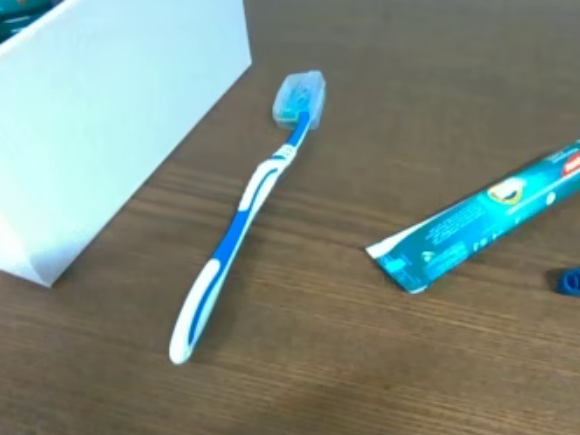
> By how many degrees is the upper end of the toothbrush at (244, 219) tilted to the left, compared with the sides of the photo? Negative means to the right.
-28
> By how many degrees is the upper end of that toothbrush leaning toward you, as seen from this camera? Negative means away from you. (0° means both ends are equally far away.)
-43
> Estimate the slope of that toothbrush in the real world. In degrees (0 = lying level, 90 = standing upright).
1°
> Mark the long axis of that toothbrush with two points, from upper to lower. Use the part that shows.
(320, 74) and (169, 361)
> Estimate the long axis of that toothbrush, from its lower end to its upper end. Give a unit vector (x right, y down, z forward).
(0.32, -0.67, 0.67)
